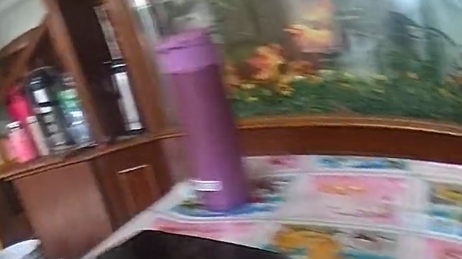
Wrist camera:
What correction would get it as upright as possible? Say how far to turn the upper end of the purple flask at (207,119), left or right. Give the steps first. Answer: Ends: upper (181,31); lower (228,210)
Axis, lower to upper (right, down, forward): x=-0.19, y=-0.97, z=-0.13
Up: x=-0.15, y=-0.98, z=-0.15
Result: Turn it right by 2 deg.
